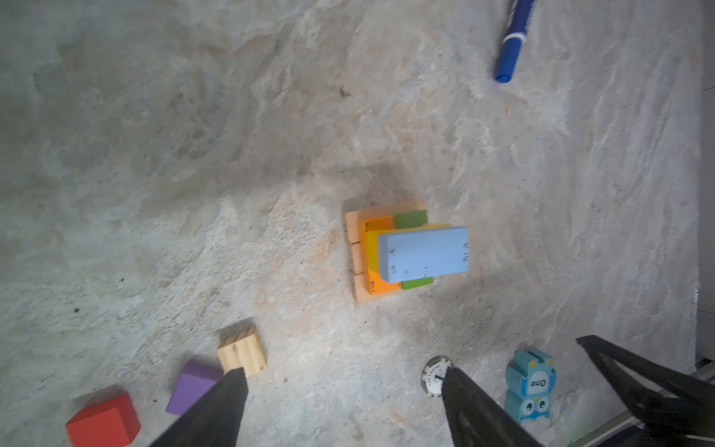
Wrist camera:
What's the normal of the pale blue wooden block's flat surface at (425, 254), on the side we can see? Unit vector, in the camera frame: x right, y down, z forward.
x=0.31, y=0.04, z=-0.95
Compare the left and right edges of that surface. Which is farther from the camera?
right
